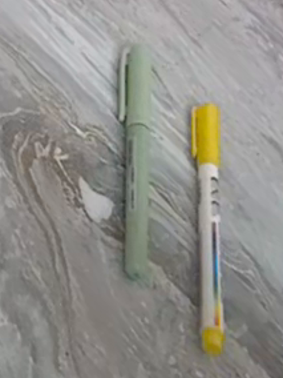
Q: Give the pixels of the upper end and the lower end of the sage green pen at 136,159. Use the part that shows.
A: 137,44 and 136,280
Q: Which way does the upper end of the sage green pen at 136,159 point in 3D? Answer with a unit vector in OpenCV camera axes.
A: [0.03, -0.81, 0.59]
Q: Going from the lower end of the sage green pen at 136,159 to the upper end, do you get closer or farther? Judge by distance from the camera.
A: farther
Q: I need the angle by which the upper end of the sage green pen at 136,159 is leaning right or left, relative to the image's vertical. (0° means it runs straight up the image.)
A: 0 deg
